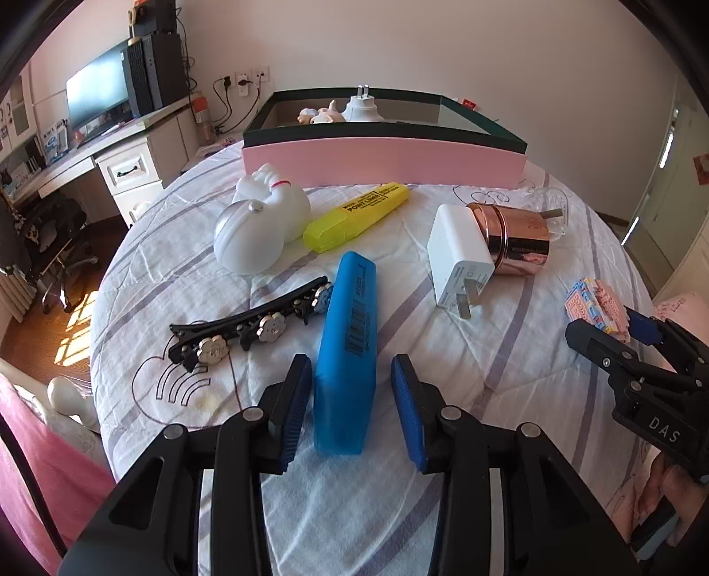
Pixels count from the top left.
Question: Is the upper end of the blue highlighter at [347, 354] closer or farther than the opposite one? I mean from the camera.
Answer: farther

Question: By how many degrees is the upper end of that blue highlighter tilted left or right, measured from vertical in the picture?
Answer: right by 5 degrees

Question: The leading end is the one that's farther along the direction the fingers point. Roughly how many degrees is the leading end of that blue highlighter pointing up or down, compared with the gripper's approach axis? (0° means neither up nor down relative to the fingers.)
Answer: up by 35 degrees

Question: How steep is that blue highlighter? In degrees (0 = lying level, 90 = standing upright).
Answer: 0 degrees

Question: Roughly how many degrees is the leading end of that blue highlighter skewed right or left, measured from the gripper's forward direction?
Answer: right by 5 degrees

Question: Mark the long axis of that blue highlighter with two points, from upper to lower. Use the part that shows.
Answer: [356, 251] and [339, 455]

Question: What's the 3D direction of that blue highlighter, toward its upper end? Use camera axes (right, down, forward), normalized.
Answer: (0.06, -0.75, 0.66)

